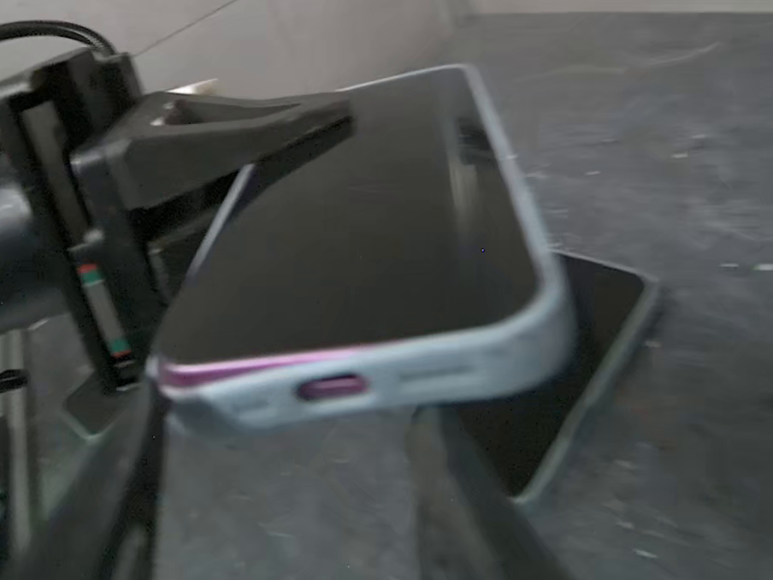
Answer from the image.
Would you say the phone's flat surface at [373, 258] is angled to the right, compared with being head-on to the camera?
No

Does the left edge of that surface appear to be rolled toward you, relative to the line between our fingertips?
No

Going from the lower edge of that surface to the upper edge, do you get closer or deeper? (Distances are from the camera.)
Deeper

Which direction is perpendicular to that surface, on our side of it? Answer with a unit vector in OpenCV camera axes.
x=-0.22, y=-0.81, z=-0.54

